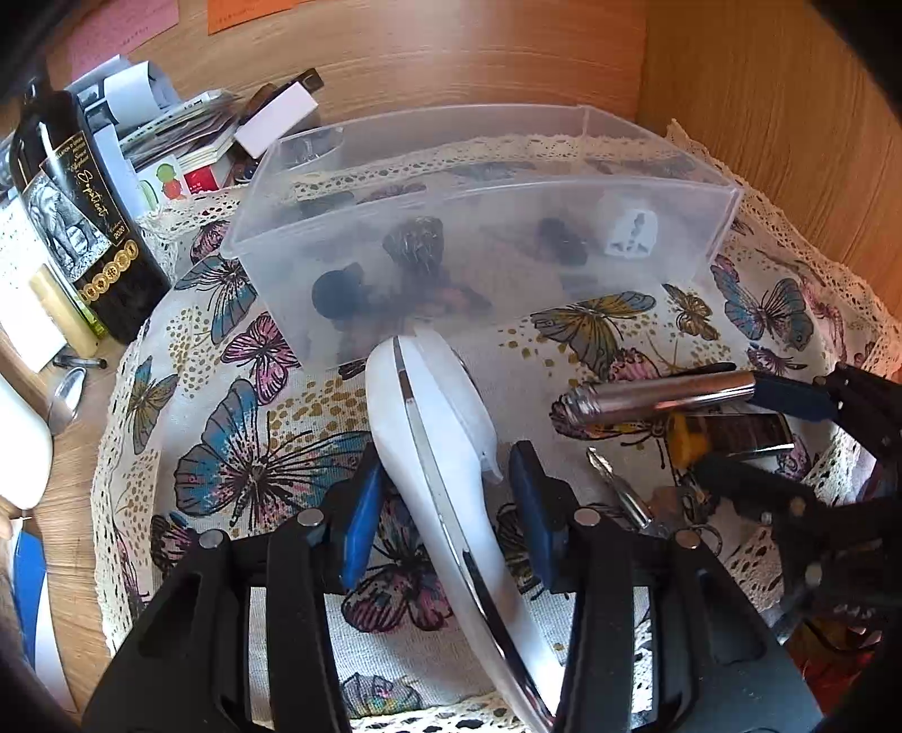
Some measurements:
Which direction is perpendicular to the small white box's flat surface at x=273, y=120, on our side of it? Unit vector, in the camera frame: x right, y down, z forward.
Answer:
x=0.37, y=0.55, z=-0.75
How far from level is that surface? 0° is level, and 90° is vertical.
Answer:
74 degrees.
